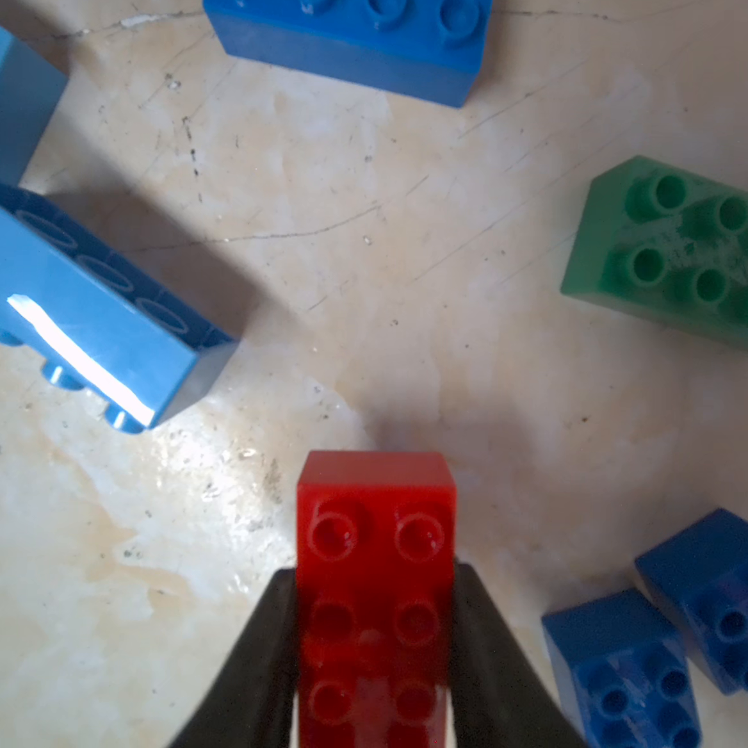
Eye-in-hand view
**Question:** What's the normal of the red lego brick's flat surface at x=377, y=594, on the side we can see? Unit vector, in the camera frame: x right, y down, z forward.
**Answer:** [0.02, 0.08, -1.00]

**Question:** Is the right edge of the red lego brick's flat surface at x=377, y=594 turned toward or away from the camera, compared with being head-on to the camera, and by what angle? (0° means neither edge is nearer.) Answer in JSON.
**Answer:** {"direction": "away", "degrees": 2}

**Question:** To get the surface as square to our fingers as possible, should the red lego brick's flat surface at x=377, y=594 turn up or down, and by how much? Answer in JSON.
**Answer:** {"turn": "down", "degrees": 24}

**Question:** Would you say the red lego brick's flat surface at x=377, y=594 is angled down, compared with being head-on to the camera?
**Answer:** Yes

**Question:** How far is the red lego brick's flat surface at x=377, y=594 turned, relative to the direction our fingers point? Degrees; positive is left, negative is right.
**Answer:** -1

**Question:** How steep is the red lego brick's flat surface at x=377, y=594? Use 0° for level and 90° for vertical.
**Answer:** 4 degrees

